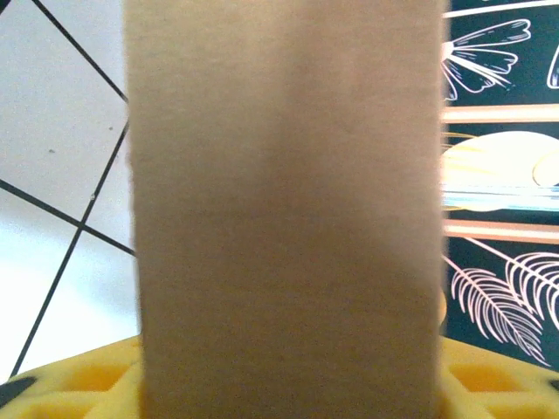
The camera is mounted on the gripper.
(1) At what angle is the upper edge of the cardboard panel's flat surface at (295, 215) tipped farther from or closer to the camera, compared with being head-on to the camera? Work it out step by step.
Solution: Normal (right, down, forward): [-0.01, 0.07, -1.00]
Result: 5 deg closer to the camera
